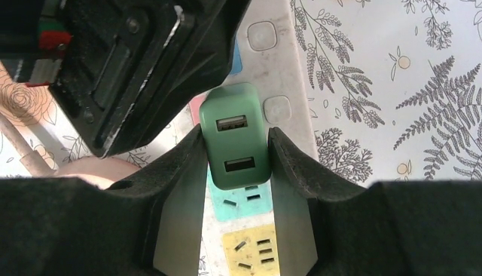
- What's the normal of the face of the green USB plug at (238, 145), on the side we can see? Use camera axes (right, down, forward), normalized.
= [0.03, 0.27, -0.96]
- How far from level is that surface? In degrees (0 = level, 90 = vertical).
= 1°
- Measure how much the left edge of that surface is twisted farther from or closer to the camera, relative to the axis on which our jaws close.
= 2° closer
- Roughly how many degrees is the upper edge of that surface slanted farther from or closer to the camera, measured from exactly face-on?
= 17° closer
